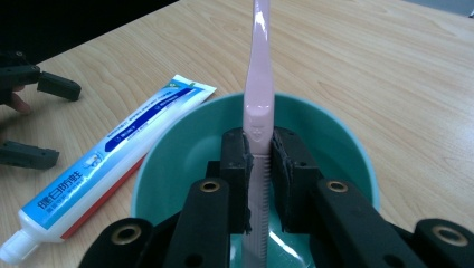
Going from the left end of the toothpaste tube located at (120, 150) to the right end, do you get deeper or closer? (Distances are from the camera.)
deeper
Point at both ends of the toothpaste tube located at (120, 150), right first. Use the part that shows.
(200, 73) and (5, 261)
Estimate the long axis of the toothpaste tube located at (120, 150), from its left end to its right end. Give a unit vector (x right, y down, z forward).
(0.49, -0.69, 0.54)
